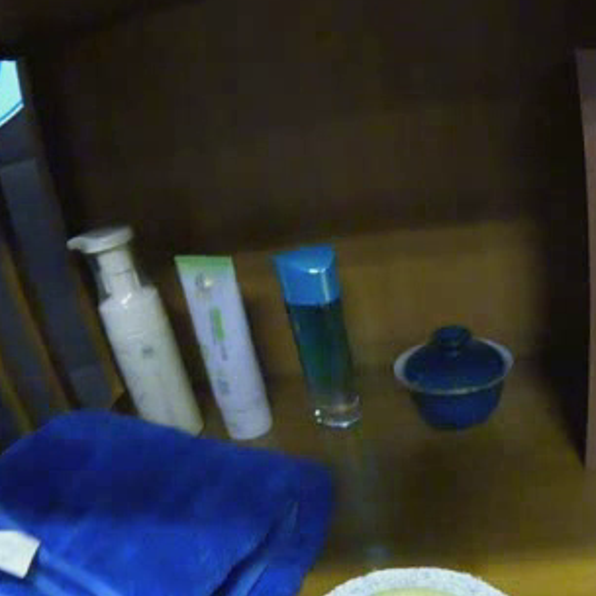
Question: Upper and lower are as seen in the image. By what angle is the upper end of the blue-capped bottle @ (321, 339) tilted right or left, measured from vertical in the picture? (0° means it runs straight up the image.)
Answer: 11 deg left

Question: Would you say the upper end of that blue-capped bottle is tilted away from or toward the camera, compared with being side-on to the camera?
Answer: toward

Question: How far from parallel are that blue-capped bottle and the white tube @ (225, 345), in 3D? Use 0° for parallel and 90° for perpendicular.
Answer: 10 deg

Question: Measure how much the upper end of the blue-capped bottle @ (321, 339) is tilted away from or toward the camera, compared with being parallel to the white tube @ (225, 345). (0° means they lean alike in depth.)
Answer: 10 deg toward

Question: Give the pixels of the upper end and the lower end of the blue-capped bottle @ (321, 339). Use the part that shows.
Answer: (303, 247) and (339, 430)

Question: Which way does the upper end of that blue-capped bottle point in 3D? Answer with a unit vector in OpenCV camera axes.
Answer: x=-0.17, y=-0.93, z=-0.31

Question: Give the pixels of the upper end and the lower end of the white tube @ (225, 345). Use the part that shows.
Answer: (200, 250) and (253, 440)

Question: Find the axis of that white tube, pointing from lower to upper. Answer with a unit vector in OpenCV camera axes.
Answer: x=-0.20, y=-0.97, z=-0.15

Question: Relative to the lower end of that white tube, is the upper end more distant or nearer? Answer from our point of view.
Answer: nearer

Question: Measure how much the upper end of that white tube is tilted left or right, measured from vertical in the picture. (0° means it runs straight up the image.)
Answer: 16 deg left

